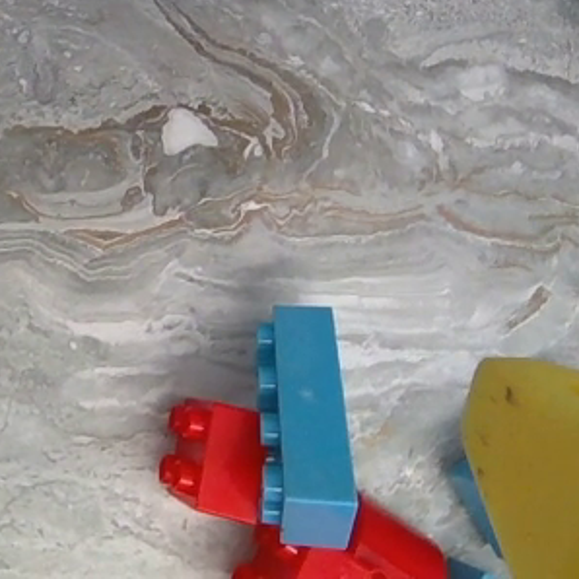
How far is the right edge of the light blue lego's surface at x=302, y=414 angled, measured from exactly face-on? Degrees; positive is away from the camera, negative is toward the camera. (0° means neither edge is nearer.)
8
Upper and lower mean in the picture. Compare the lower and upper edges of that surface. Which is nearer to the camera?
The lower edge.
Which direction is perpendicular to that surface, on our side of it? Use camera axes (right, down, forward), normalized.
x=0.10, y=-0.58, z=-0.81
